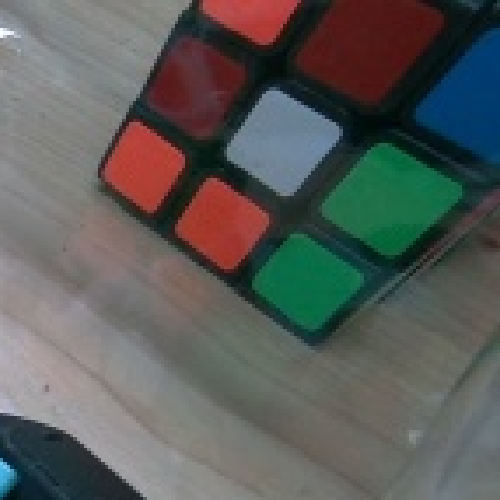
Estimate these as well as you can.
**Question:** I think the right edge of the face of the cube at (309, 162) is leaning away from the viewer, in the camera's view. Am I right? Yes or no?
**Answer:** No

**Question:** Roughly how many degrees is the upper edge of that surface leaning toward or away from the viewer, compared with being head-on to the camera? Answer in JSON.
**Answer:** {"direction": "toward", "degrees": 20}

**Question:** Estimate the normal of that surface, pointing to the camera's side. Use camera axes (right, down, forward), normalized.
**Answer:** (-0.44, 0.38, -0.82)

